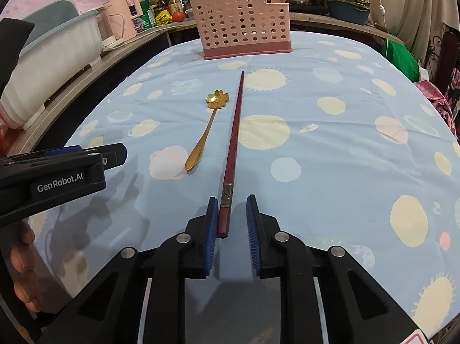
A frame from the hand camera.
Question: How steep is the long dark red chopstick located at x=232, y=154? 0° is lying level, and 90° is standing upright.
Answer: 2°

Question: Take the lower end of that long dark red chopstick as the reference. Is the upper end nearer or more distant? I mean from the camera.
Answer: more distant

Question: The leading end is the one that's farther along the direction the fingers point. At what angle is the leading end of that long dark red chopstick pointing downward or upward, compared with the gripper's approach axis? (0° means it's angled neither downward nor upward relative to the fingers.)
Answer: upward by 34°

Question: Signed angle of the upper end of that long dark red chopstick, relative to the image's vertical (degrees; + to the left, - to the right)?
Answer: -7

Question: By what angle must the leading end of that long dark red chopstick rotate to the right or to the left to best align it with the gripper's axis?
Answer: turn it to the left by 6°

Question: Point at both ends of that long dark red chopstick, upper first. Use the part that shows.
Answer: x=242, y=71 and x=221, y=238

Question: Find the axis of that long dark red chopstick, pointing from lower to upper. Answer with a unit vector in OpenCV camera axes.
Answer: [0.10, -0.80, 0.59]

